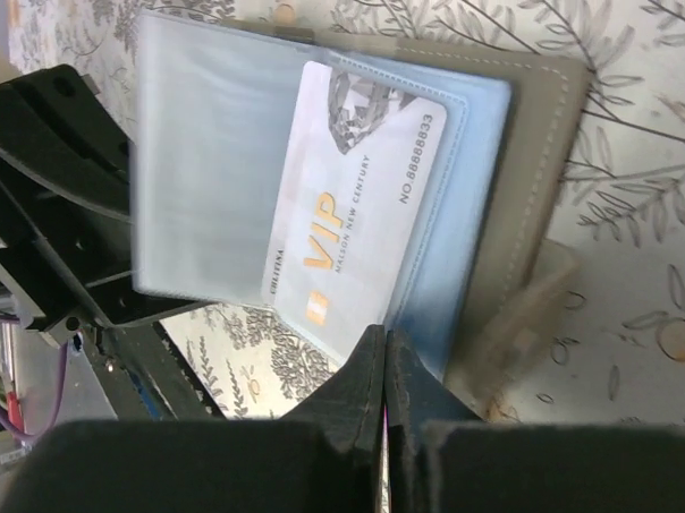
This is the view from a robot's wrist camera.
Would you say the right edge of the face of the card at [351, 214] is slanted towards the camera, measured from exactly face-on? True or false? true
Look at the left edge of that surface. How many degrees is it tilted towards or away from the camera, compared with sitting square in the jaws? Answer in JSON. {"direction": "away", "degrees": 29}
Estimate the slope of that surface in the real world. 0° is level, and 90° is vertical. 14°
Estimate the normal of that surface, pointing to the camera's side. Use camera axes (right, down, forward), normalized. [-0.58, 0.14, -0.81]
